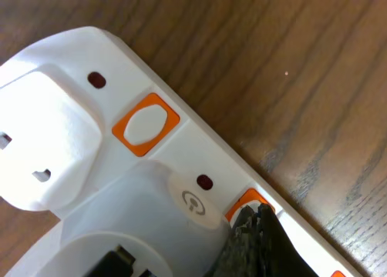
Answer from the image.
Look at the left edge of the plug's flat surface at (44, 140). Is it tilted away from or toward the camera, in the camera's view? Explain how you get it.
Normal (right, down, forward): [-0.21, 0.11, -0.97]
Result: away from the camera

